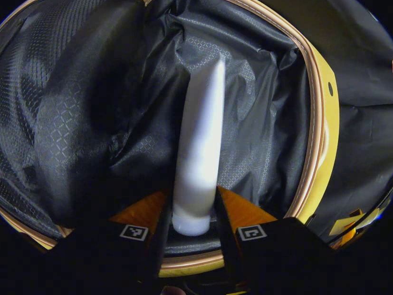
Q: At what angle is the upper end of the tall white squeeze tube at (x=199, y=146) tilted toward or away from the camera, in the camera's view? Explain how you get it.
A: Ends: upper (x=209, y=56); lower (x=188, y=235)
Axis, lower to upper (right, down, forward): [0.10, -0.99, -0.04]
Result: Toward the camera by 3°.
